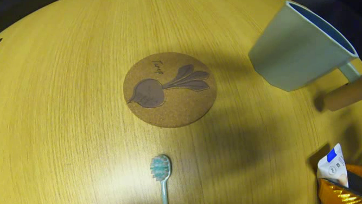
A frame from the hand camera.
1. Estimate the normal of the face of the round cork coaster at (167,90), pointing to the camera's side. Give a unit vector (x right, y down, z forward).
(0.06, -0.38, -0.92)
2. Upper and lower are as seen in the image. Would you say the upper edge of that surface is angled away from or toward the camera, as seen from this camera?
Away
